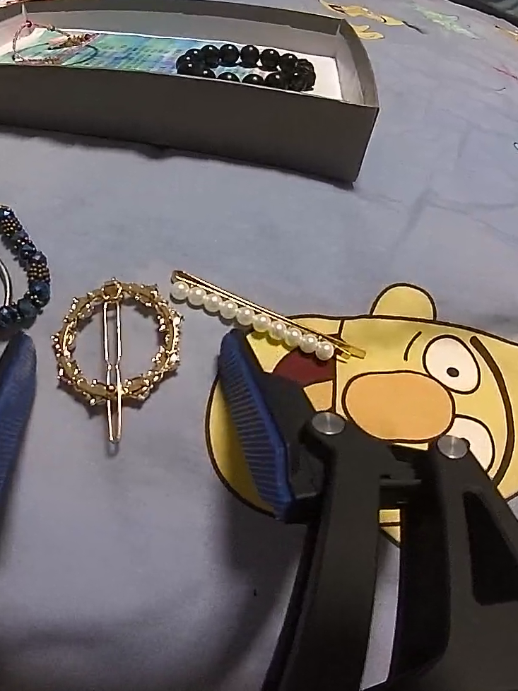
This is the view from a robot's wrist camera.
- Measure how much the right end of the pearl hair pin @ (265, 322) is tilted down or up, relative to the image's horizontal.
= down by 23 degrees
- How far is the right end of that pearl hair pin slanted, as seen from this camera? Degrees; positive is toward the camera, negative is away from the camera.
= -2
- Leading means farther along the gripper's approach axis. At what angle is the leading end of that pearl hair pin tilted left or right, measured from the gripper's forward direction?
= left by 64 degrees
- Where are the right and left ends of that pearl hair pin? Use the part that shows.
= (361, 363) and (169, 280)
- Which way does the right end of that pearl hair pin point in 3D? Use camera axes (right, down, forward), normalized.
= x=0.91, y=0.41, z=0.04
